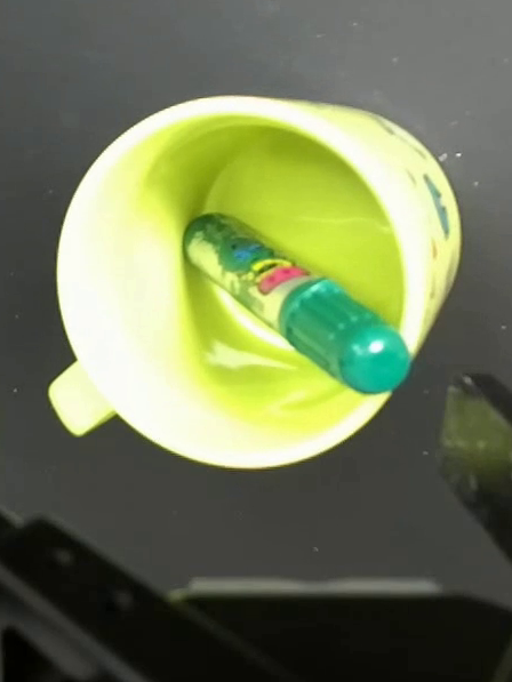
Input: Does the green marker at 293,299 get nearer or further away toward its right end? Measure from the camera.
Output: Nearer.
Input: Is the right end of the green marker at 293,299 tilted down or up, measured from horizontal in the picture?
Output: Down.
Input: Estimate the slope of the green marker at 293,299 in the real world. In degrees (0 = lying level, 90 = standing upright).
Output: 52°.
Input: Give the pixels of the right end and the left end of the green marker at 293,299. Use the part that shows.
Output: 401,382 and 192,220
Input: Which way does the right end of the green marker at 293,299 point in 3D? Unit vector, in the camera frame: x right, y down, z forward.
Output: [0.35, 0.36, -0.87]
